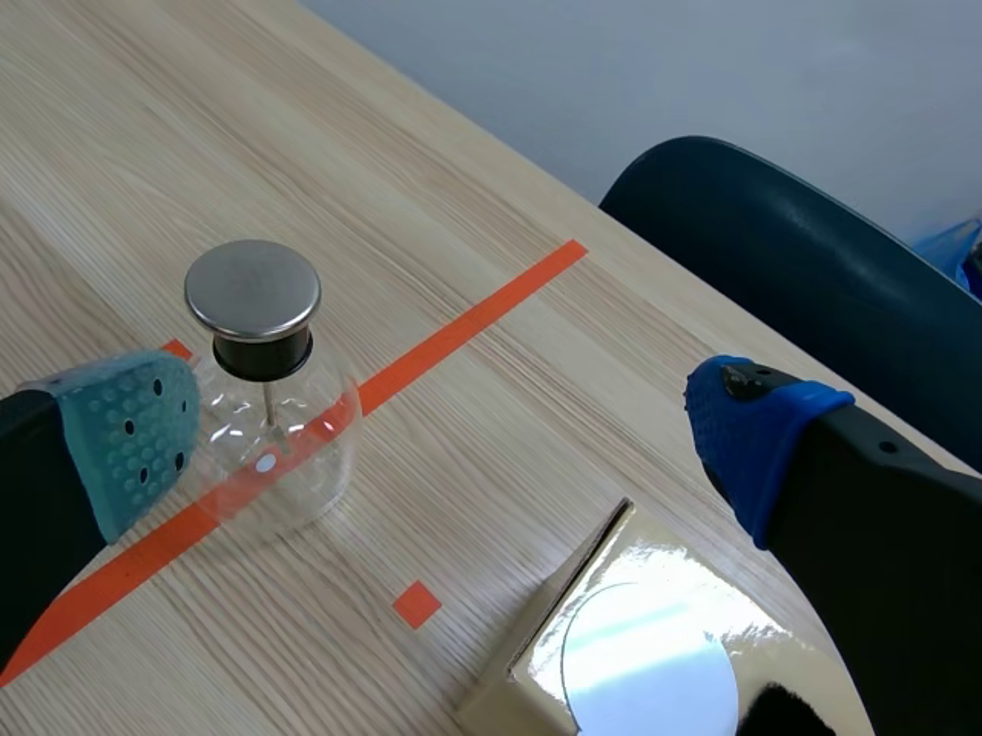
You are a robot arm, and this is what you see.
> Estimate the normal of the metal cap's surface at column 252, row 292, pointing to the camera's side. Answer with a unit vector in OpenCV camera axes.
x=0.23, y=-0.57, z=-0.79
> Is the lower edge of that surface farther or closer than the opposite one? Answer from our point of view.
Closer
